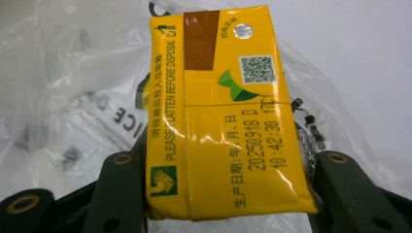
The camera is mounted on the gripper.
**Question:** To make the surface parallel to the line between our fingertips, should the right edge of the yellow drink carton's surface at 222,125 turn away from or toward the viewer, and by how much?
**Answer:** Turn it 4 degrees away from the viewer

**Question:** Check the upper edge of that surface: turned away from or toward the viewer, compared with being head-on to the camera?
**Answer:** Away

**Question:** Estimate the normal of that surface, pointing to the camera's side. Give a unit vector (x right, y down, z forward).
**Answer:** [-0.06, -0.28, -0.96]

